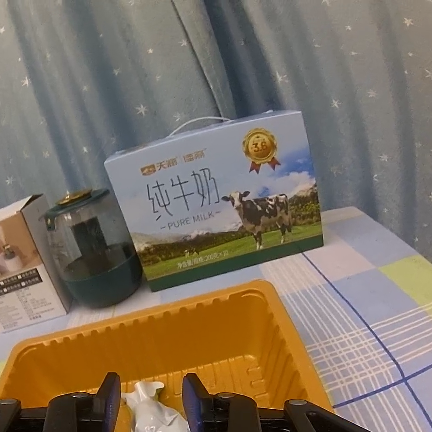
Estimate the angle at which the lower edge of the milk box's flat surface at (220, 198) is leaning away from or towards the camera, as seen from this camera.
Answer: 12 deg away from the camera
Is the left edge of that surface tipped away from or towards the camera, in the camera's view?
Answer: towards the camera
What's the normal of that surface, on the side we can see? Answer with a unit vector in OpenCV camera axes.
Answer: [0.14, 0.25, -0.96]
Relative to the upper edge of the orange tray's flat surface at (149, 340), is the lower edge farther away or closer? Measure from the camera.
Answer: farther away
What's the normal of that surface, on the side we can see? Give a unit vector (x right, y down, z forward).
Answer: [0.10, 0.12, -0.99]
